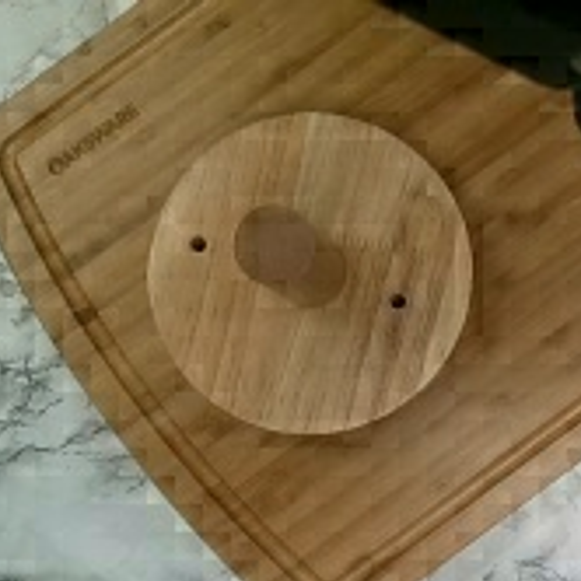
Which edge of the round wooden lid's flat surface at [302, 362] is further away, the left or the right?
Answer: left
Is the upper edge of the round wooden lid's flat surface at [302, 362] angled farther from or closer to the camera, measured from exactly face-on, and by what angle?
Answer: farther by 5 deg
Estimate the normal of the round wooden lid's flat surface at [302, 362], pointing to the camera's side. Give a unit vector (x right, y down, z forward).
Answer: [-0.22, -0.14, -0.96]
